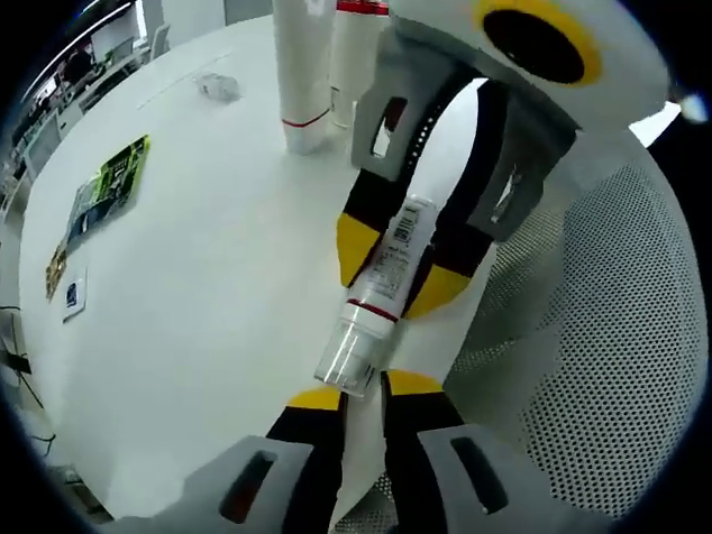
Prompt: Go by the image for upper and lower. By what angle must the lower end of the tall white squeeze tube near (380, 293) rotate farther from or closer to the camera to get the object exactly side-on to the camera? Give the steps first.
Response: Ends: lower (335, 387); upper (420, 196)
Axis, upper to lower (right, down, forward): (-0.42, 0.85, -0.32)
Result: turn it farther from the camera by 19 deg

